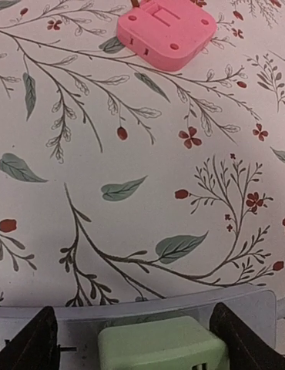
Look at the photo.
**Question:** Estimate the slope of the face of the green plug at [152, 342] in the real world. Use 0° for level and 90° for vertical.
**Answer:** 85°

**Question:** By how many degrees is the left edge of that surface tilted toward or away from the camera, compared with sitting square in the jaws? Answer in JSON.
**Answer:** {"direction": "away", "degrees": 2}

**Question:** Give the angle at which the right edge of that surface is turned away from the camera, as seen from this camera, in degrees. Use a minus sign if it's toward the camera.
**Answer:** -4

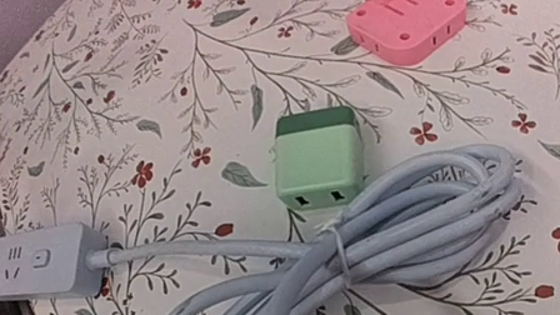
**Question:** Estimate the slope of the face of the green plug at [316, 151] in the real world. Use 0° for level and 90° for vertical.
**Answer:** 3°

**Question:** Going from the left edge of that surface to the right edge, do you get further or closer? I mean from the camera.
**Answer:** Closer

